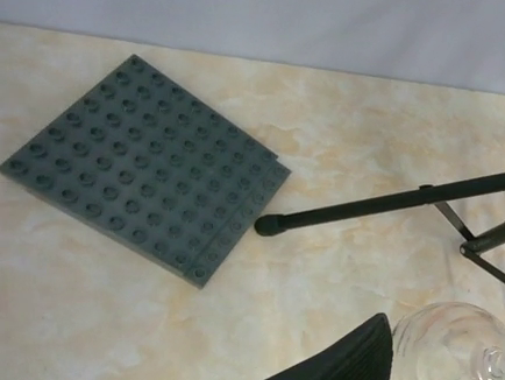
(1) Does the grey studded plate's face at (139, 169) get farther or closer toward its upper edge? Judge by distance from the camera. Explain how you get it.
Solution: Normal (right, down, forward): (0.18, -0.32, -0.93)
Result: farther
